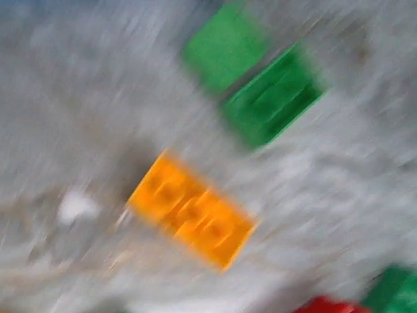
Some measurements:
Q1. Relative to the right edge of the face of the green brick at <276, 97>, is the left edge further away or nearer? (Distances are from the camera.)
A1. nearer

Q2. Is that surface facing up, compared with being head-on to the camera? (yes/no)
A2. yes

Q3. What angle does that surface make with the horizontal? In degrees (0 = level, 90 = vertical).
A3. 3 deg

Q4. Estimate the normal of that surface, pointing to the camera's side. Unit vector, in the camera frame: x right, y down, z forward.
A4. [0.41, -0.08, -0.91]

